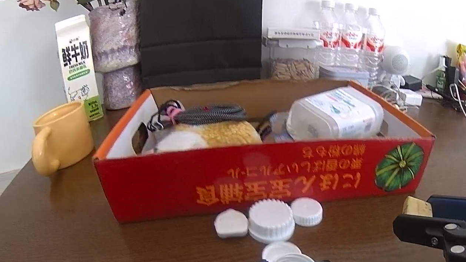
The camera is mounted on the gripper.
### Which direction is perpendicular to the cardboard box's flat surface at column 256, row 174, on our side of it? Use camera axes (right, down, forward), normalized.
[0.06, 0.44, -0.90]

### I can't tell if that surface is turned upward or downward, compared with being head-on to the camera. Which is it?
downward

